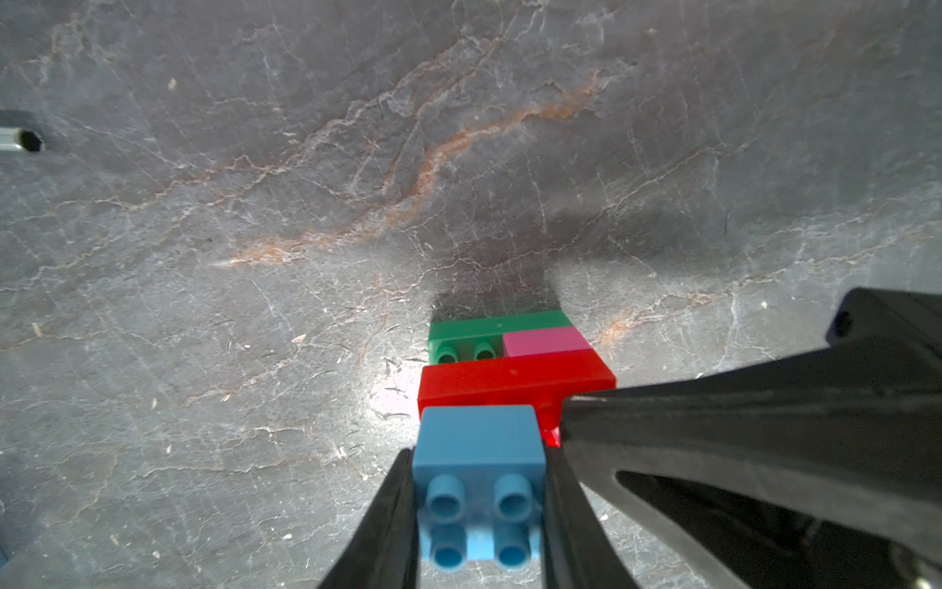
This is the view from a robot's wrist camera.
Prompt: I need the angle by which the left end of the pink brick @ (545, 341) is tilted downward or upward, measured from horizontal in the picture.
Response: downward by 6 degrees

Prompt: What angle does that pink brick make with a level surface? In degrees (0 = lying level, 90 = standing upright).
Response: 1 degree

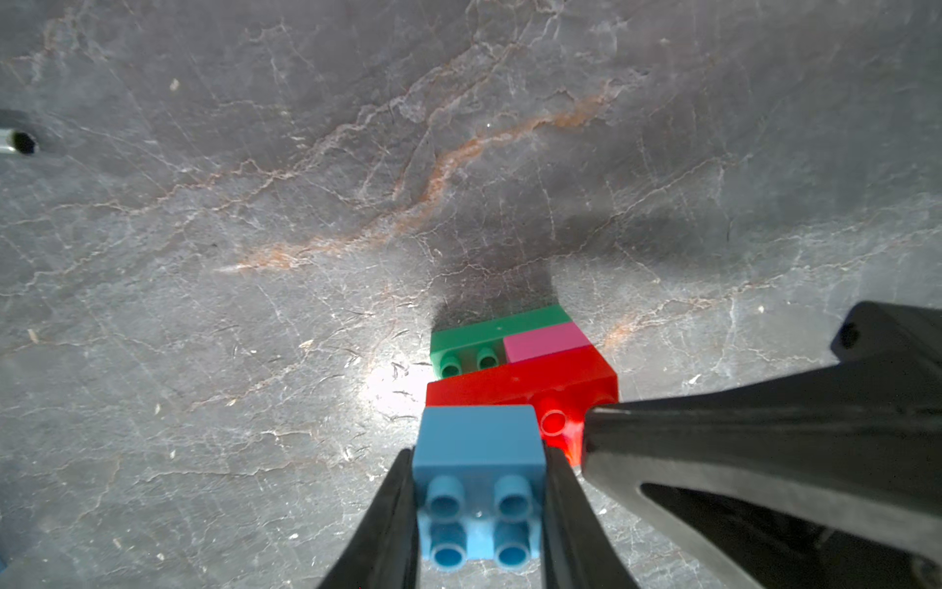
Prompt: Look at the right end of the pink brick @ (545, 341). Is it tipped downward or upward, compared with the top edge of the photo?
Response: upward

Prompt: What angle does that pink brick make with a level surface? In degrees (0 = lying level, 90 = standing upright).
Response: 2 degrees

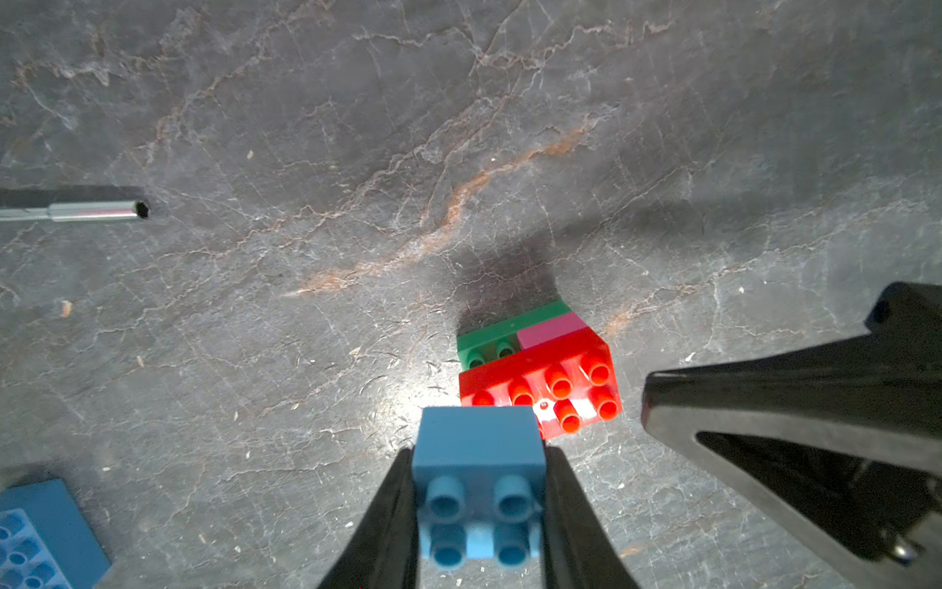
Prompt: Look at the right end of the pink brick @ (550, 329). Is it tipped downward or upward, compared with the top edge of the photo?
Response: upward

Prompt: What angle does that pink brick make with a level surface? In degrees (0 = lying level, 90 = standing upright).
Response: 1 degree

